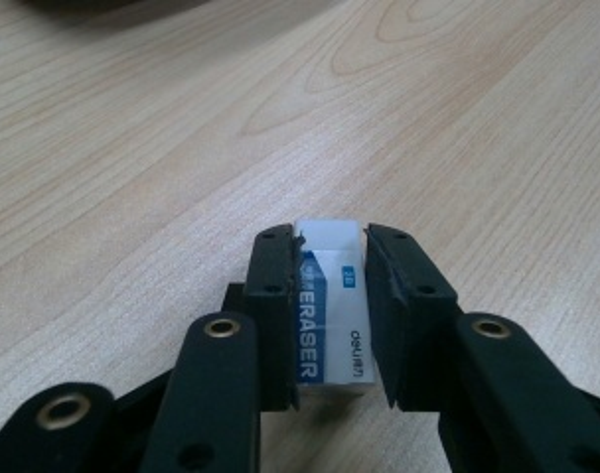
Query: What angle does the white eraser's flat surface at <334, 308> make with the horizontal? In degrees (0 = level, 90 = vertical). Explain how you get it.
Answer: Normal (right, down, forward): [0.08, -0.55, -0.83]
Up: [0.09, -0.51, -0.86]
Result: 2 degrees.
